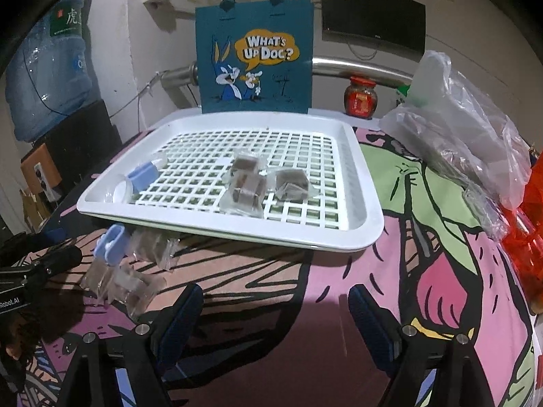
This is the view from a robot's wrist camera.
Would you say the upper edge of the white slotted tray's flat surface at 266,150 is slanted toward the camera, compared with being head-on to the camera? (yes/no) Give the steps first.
Normal (right, down, forward): [-0.02, -0.76, -0.65]
Result: no
